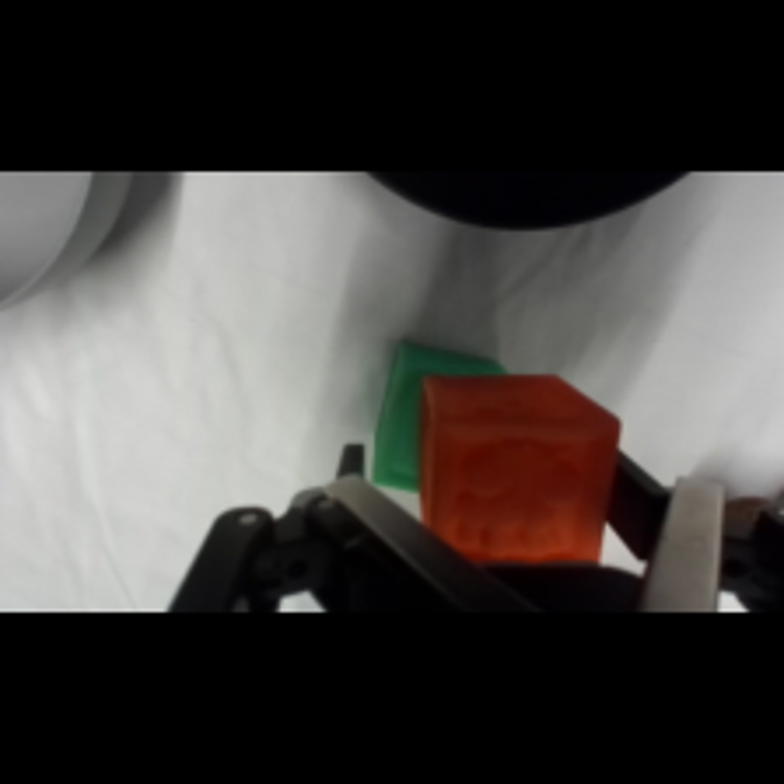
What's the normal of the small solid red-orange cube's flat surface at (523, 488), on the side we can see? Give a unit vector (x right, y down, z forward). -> (-0.02, 0.13, -0.99)
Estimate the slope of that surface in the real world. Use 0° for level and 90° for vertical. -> 9°.
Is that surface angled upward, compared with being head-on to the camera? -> No.
